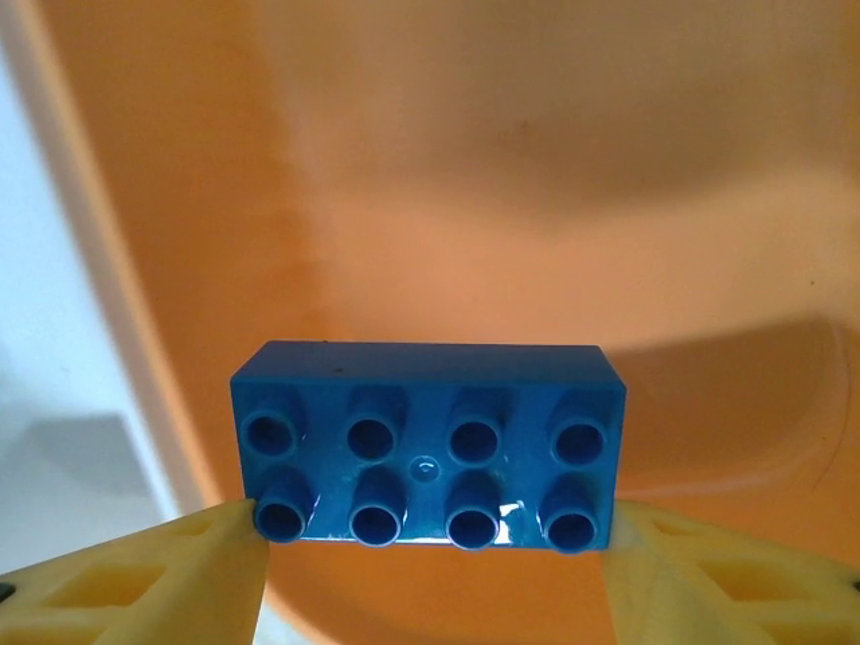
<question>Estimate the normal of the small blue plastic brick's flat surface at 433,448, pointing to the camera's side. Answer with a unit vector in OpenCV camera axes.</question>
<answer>x=-0.07, y=0.25, z=-0.97</answer>
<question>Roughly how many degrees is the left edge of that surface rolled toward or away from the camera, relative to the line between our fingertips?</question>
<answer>4 degrees away from the camera</answer>
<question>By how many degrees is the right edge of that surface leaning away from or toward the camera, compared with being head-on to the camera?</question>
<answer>4 degrees toward the camera</answer>
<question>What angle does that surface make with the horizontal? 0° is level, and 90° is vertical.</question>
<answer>14 degrees</answer>
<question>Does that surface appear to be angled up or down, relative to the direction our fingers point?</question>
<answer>up</answer>
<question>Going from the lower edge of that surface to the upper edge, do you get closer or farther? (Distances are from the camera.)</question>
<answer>closer</answer>
